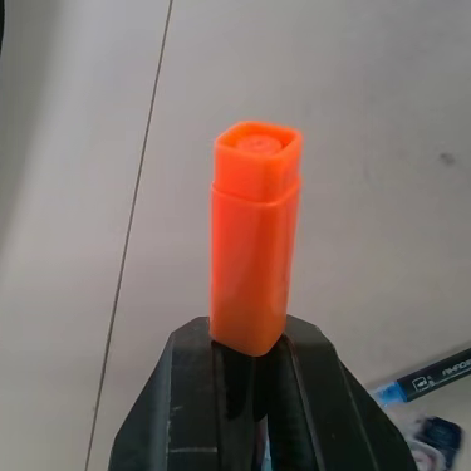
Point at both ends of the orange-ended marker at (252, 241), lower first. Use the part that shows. (242, 355) and (262, 122)
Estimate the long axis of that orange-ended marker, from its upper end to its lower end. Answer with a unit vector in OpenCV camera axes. x=-0.06, y=0.93, z=0.36
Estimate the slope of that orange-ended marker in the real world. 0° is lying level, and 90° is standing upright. 42 deg
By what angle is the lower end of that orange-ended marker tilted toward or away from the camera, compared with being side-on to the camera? away from the camera by 23 deg
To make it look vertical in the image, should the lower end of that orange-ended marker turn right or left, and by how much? turn it right by 5 deg
